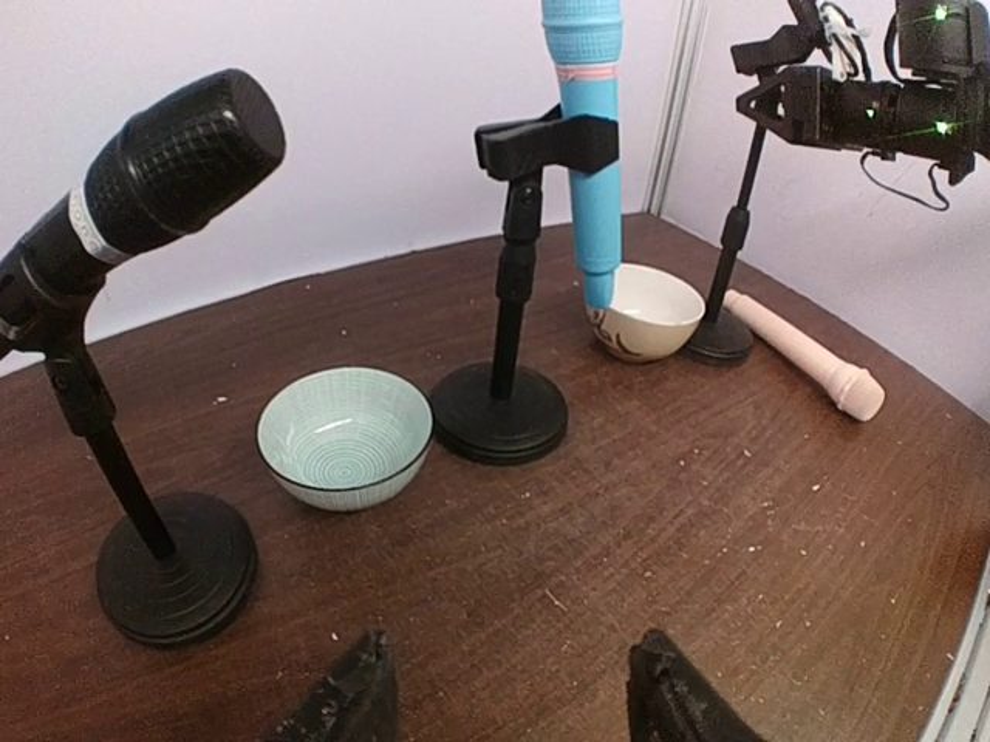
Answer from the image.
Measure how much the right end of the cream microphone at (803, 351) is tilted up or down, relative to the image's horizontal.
37 degrees down.
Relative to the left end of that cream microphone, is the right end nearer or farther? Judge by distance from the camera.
Nearer.
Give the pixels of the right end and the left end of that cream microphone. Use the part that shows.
(878, 410) and (725, 295)
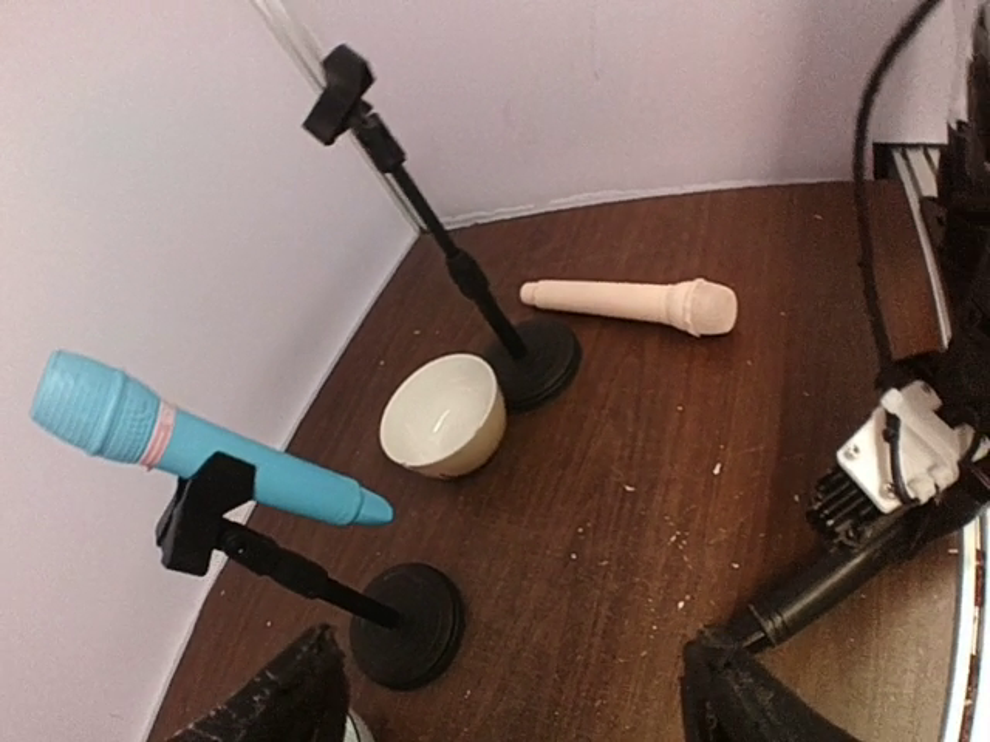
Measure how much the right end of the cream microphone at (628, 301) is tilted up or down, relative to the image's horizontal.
5 degrees down.
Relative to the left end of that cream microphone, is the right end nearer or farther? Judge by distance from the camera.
Nearer.
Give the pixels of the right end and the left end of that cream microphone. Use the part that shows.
(737, 312) and (520, 292)
